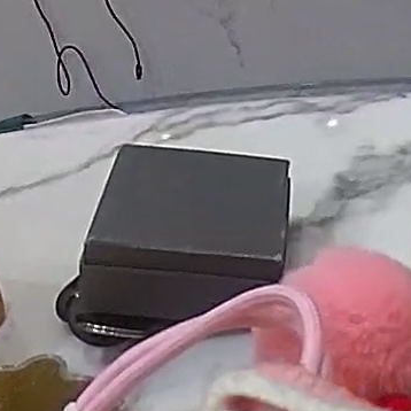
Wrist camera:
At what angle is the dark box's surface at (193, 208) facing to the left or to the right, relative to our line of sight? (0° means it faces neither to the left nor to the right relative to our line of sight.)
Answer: right by 7°
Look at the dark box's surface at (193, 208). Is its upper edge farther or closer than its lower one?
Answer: farther
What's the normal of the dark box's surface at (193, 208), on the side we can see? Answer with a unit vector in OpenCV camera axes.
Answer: [0.08, -0.81, -0.58]
